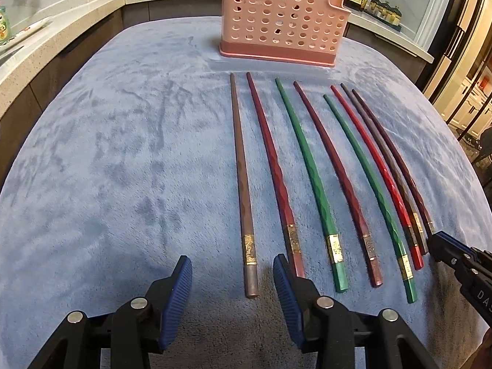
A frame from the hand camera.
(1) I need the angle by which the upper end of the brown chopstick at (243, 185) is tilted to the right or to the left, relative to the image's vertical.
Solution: 5 degrees left
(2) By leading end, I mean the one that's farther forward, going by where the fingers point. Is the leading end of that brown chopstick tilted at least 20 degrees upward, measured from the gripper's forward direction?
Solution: yes
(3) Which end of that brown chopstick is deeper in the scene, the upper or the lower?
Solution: upper
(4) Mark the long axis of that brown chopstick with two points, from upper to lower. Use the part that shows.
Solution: (231, 73) and (252, 297)
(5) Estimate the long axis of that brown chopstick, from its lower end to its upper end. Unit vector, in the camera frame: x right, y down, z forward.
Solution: (-0.08, -0.83, 0.55)
